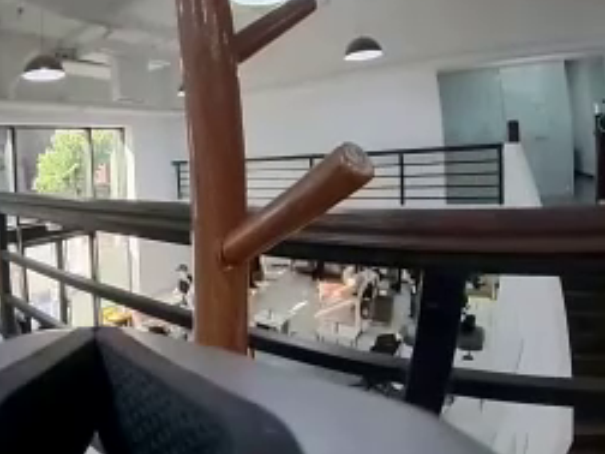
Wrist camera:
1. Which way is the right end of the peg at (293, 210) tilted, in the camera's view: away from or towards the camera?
Towards the camera.
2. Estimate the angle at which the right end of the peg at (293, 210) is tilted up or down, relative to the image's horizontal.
35 deg up.
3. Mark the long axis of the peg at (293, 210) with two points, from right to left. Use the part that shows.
(367, 156) and (219, 259)
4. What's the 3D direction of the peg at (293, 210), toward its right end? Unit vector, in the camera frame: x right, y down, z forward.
(0.62, -0.39, -0.68)
